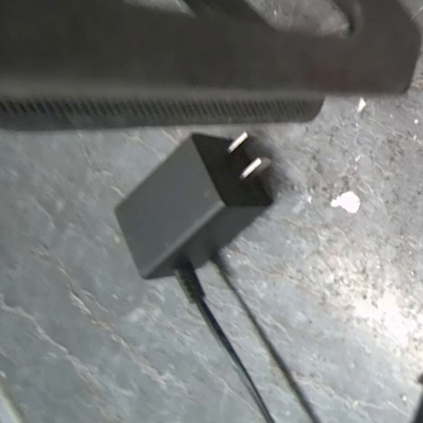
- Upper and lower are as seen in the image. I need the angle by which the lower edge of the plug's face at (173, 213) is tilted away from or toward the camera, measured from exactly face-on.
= 0°
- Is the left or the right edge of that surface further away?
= the left edge
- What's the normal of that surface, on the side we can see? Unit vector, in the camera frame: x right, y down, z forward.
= x=-0.74, y=0.00, z=-0.67
